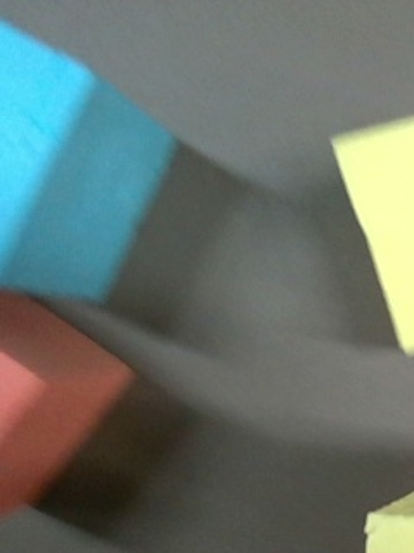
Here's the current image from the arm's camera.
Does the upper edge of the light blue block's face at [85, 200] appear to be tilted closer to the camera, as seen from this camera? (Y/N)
Y
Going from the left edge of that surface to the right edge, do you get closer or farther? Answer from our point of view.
farther
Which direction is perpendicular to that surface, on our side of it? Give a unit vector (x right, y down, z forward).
(0.87, 0.40, -0.29)
